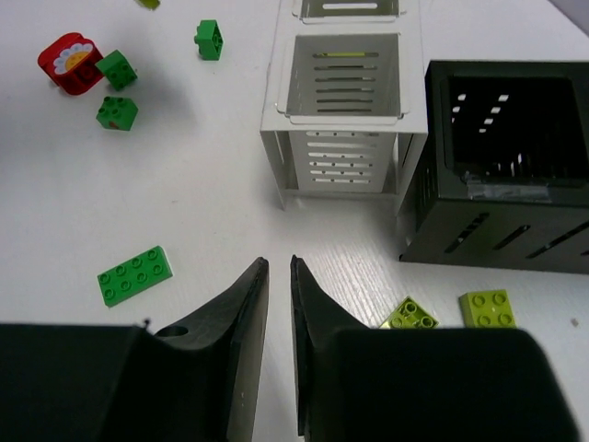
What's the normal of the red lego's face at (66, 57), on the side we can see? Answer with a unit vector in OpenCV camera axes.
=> [-0.12, -0.39, -0.91]
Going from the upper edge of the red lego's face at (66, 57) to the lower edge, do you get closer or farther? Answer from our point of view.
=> closer
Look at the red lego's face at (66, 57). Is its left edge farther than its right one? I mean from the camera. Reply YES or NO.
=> YES
